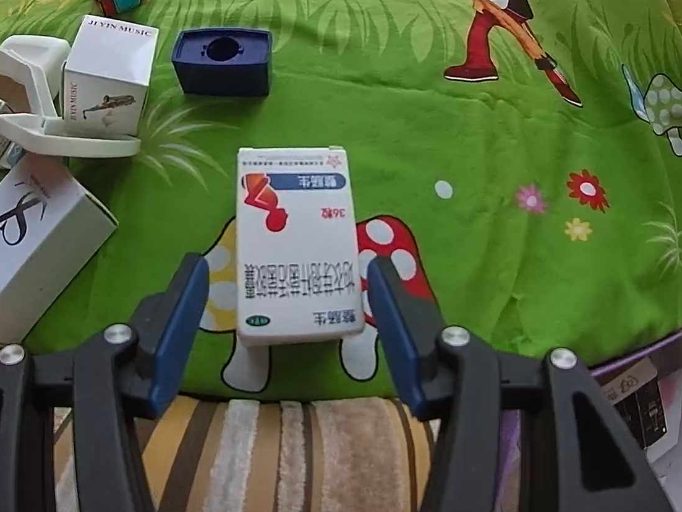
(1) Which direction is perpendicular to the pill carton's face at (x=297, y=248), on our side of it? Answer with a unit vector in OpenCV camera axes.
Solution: (0.19, -0.24, -0.95)
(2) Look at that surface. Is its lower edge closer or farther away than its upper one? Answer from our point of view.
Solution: Closer
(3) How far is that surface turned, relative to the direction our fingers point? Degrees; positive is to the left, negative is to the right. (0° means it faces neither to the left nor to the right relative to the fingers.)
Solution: -5
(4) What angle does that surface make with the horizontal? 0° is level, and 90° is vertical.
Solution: 2 degrees
